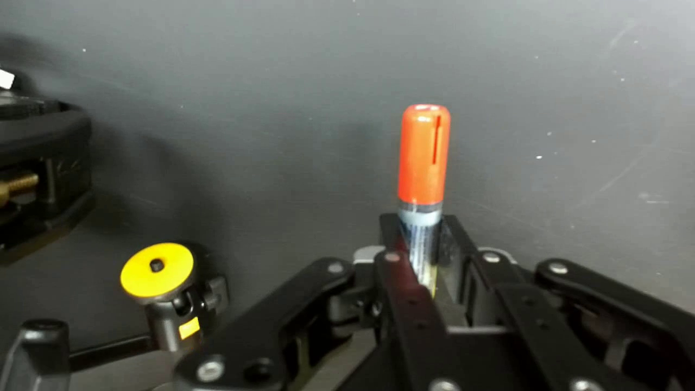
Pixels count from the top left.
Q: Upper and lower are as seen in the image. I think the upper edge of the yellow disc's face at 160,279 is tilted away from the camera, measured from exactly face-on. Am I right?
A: Yes.
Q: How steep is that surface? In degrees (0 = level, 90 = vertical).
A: 65 degrees.
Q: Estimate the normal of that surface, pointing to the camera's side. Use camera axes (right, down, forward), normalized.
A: [0.05, -0.70, -0.72]
